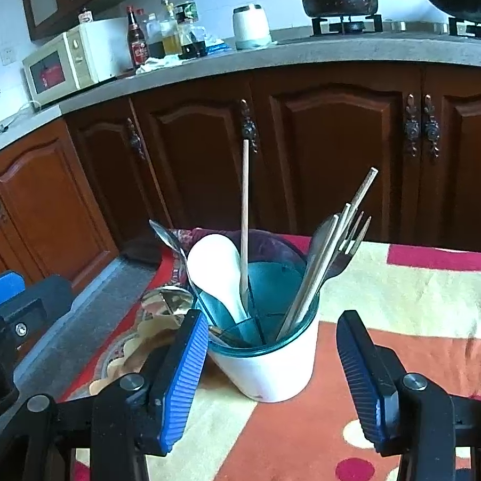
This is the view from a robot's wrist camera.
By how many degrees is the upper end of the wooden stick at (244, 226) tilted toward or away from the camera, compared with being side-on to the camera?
3° toward the camera.
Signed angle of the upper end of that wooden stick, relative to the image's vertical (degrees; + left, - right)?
-1
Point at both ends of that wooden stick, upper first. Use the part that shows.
(246, 139) and (243, 313)
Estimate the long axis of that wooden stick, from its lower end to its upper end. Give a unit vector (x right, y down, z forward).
[0.01, -1.00, -0.09]
